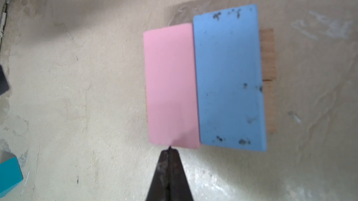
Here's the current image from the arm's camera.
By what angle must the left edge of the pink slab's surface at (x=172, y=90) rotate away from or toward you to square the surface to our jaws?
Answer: Turn it 24 degrees toward me
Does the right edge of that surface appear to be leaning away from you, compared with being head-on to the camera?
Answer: No
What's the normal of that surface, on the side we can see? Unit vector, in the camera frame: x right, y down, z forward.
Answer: (-0.35, 0.17, -0.92)
